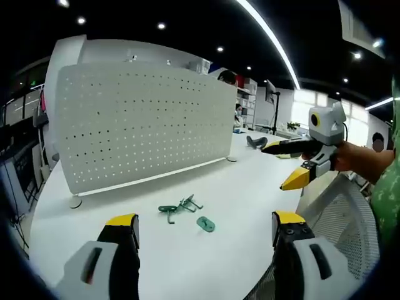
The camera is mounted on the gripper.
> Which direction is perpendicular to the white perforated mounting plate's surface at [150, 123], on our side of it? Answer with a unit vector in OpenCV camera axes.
(0.65, 0.28, -0.71)
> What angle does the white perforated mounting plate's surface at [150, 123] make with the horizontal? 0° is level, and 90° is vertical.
90 degrees.
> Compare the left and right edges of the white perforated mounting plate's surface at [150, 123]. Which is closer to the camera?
The left edge.
